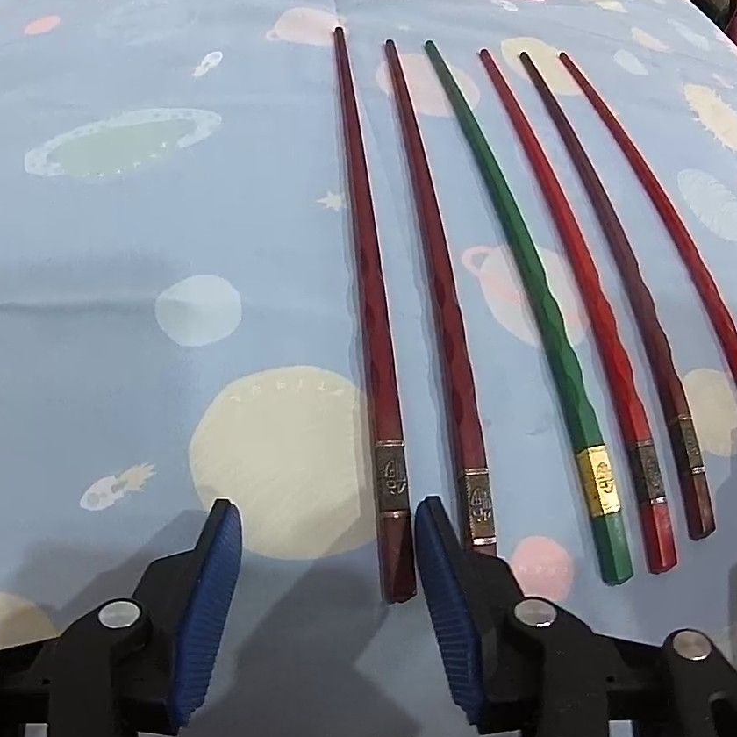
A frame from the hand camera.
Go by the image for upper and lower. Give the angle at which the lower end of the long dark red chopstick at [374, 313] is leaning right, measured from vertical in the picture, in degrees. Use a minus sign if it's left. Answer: 6
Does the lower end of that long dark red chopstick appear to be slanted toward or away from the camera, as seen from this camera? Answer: toward
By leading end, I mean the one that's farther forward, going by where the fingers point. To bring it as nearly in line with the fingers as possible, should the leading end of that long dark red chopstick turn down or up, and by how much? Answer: turn it 50° down
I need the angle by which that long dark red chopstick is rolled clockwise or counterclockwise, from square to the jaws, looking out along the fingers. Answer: 4° counterclockwise
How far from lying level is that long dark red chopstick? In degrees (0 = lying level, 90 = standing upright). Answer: 0°
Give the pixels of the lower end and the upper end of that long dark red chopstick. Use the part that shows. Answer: [400, 602] and [337, 27]
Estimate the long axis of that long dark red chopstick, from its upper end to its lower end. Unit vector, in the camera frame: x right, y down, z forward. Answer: [0.08, 0.91, -0.42]
